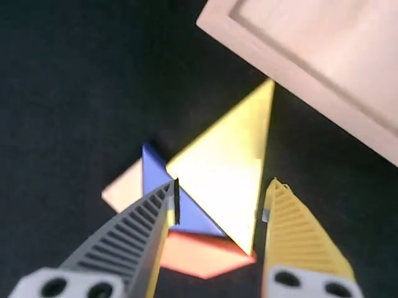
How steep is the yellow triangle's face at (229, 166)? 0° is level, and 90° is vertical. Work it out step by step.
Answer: Normal (right, down, forward): [-0.13, 0.36, -0.93]
Up: [-0.13, 0.36, -0.92]
Result: 0°
